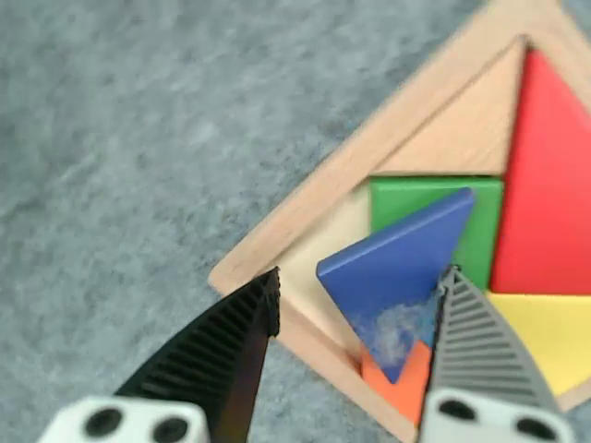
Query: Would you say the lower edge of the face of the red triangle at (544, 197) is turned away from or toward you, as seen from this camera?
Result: Away from me
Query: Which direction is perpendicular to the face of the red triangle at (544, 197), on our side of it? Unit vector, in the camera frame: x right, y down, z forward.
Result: (-0.05, 0.37, -0.93)
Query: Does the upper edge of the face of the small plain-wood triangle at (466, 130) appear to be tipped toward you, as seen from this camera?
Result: Yes
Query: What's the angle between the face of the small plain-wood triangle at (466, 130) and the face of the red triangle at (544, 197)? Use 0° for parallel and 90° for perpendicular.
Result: 2°
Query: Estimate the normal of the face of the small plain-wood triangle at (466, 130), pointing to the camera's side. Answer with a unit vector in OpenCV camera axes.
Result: (-0.09, 0.36, -0.93)
